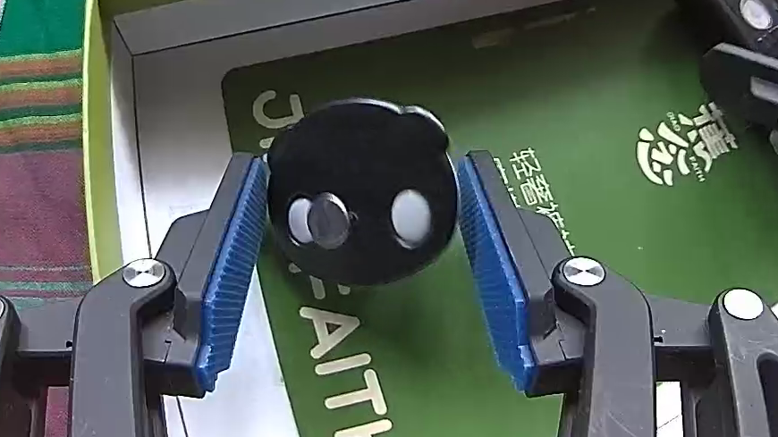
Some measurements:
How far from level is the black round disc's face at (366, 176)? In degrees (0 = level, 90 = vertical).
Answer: 32 deg
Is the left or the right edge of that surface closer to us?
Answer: right
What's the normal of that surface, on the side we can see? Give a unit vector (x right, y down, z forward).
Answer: (-0.16, 0.20, -0.97)
